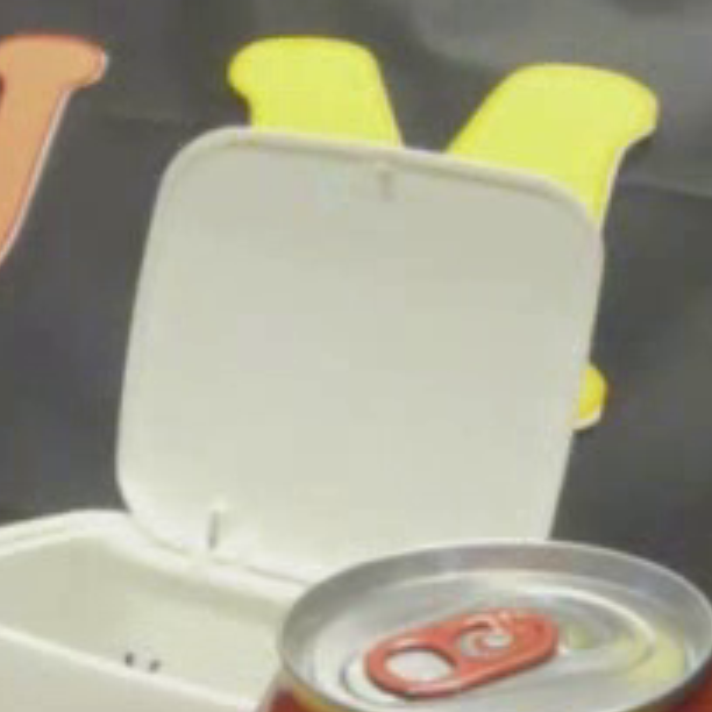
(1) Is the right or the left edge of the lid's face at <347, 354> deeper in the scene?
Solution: The left edge
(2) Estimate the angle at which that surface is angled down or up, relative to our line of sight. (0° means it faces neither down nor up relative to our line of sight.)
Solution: Down by 7 degrees
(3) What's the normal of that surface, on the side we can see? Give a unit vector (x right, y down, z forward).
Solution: x=-0.25, y=0.11, z=-0.96
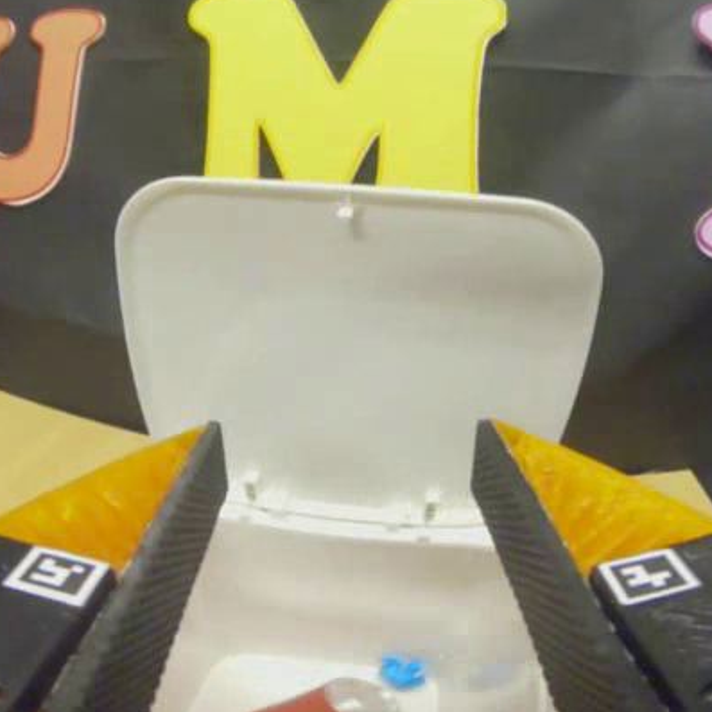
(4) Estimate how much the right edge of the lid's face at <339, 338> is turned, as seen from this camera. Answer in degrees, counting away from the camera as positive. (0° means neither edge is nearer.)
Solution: -7
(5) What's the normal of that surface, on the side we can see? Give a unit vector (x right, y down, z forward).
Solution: x=-0.08, y=0.56, z=-0.82
